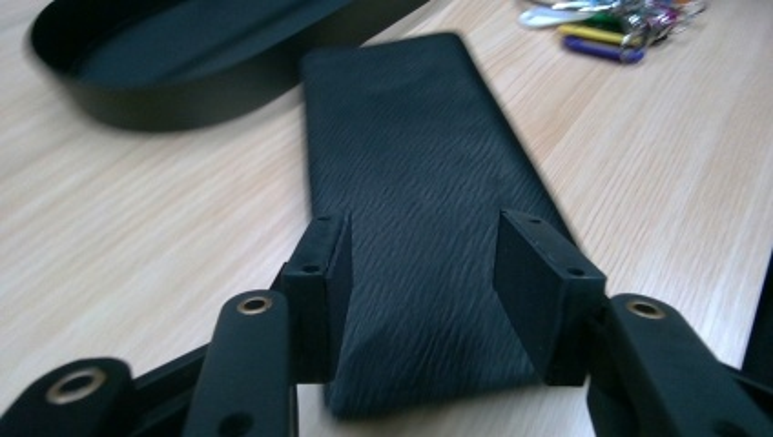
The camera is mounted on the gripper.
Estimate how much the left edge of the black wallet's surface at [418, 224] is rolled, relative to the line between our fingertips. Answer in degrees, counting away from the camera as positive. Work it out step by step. Normal (right, down, forward): (-0.01, -0.54, -0.84)
Line between the fingertips: (1.00, 0.01, 0.00)
Result: 1
